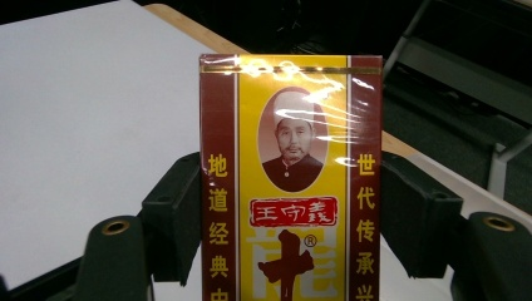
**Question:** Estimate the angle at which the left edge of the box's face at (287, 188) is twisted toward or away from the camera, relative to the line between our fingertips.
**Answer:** toward by 1 degree

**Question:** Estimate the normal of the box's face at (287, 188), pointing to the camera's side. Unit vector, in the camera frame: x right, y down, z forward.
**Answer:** (0.02, 0.03, -1.00)

